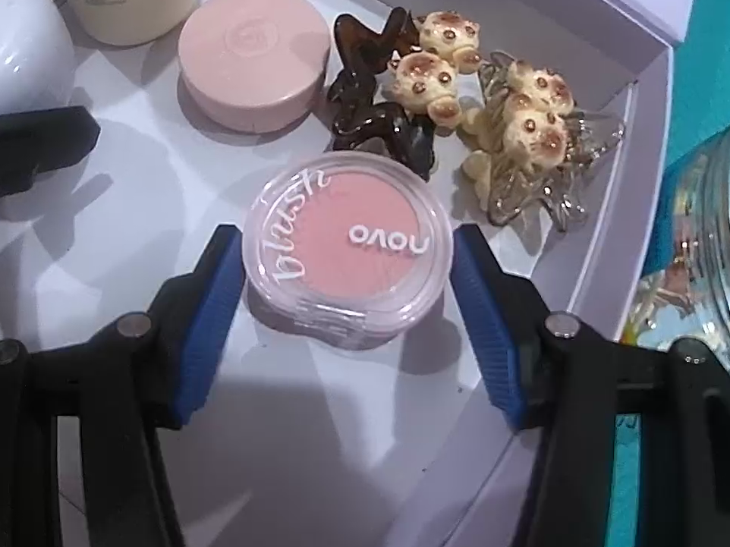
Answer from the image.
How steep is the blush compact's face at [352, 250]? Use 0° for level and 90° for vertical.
10 degrees
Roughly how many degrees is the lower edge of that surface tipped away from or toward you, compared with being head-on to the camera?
toward by 20 degrees
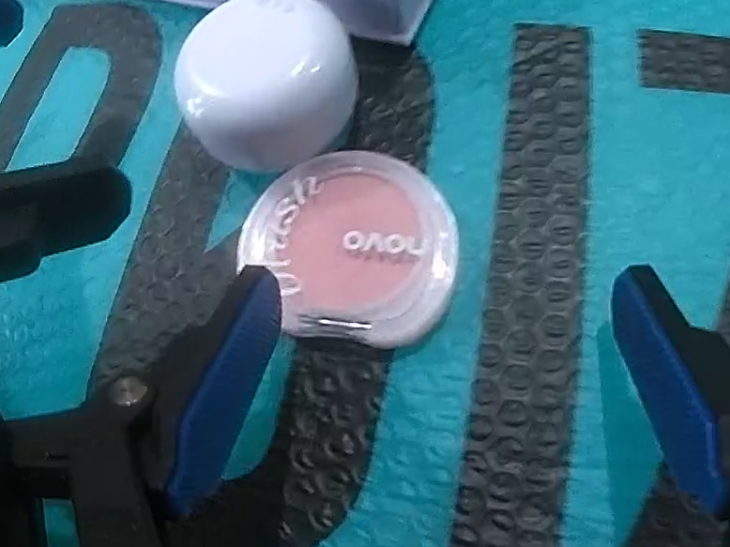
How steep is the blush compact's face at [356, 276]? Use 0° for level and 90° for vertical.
1 degree
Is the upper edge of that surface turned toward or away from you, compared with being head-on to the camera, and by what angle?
away by 17 degrees
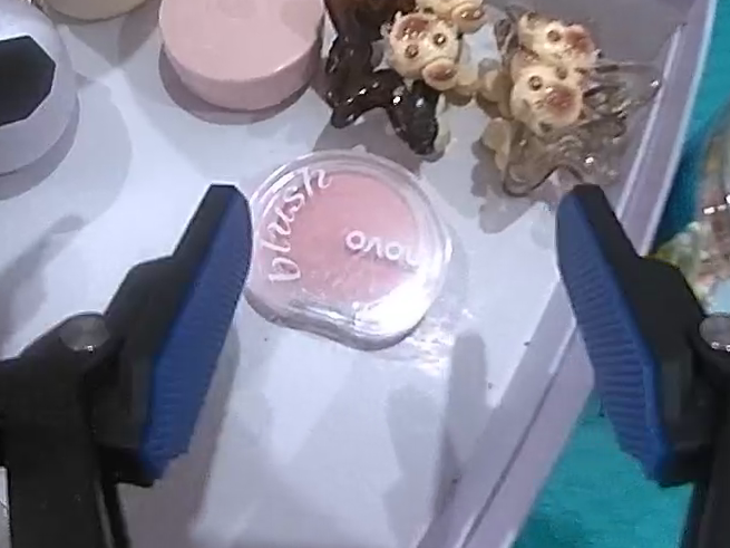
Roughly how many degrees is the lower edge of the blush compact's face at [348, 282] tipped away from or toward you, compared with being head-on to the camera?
toward by 7 degrees
